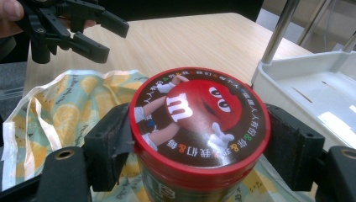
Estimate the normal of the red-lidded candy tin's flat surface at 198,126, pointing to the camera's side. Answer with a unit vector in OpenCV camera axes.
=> [0.05, -0.67, -0.74]
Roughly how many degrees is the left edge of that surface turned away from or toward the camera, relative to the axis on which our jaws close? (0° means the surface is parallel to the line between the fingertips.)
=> 2° toward the camera
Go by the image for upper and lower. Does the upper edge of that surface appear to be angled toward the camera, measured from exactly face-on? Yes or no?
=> no
